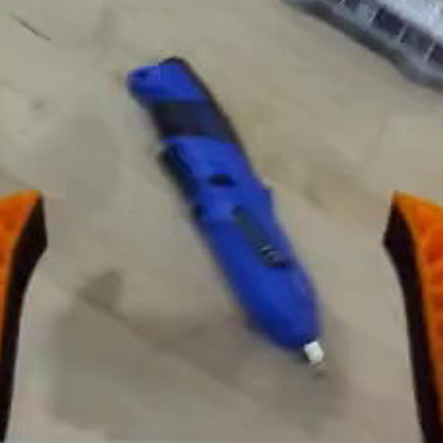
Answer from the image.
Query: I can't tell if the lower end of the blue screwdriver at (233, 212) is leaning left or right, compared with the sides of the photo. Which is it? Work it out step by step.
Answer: Ends: lower (313, 370); upper (156, 59)
Result: Right
